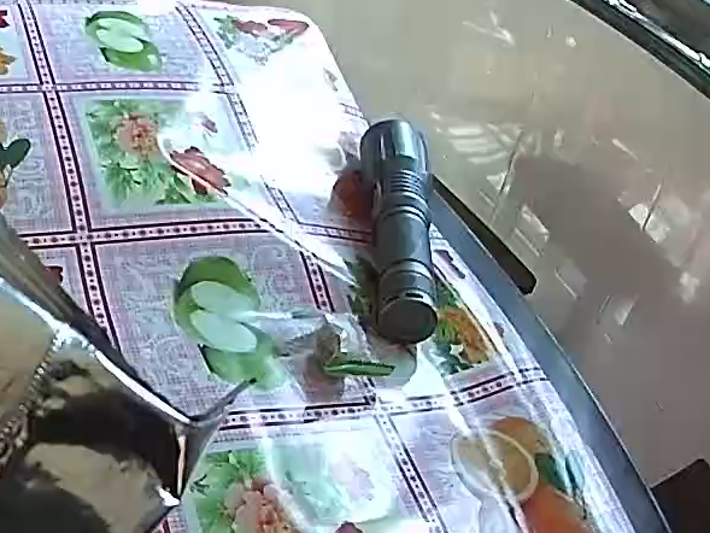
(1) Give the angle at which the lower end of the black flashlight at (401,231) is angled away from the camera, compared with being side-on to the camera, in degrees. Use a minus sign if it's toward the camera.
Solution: -48
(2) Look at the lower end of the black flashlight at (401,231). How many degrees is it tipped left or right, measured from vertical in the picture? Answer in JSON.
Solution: {"direction": "right", "degrees": 5}
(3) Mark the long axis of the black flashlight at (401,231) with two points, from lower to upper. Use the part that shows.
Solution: (406,344) and (388,119)
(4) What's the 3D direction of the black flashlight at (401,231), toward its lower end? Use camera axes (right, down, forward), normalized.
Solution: x=-0.01, y=0.72, z=-0.69
